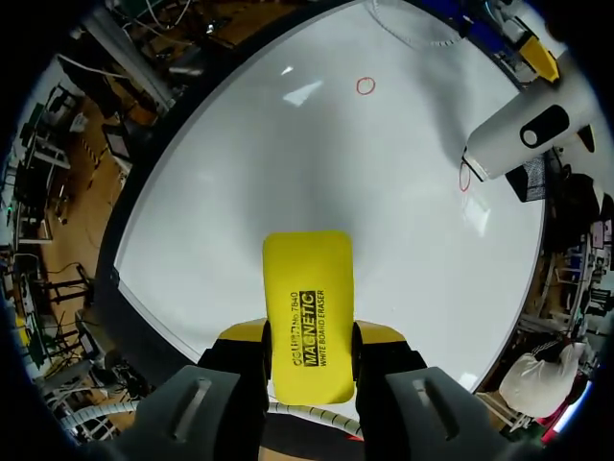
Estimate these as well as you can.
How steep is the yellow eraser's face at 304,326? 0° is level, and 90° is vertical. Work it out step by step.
Normal (right, down, forward): x=-0.01, y=-0.15, z=-0.99
Up: x=0.02, y=-0.05, z=-1.00
Result: 6 degrees
